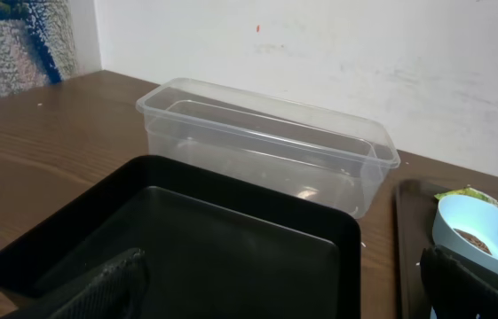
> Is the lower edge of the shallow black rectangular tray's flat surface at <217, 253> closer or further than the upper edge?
Closer.
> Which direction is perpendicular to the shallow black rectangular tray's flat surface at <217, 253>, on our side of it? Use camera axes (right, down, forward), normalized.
(0.12, -0.83, -0.54)
